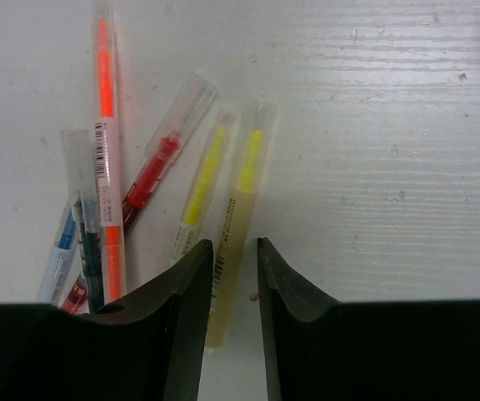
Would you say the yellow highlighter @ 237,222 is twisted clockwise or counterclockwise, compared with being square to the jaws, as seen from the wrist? clockwise
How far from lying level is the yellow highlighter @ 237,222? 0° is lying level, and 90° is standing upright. 0°
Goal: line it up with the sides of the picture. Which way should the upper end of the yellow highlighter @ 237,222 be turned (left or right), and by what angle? turn it 11° left
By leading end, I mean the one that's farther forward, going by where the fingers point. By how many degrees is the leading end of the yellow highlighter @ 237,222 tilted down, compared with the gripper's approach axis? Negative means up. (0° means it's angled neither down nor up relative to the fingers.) -49
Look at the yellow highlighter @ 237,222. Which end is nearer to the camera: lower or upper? upper
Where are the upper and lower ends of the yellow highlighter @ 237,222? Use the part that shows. 261,101 and 212,348
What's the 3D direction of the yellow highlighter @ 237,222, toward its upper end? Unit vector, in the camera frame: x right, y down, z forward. (0.19, -0.97, -0.16)
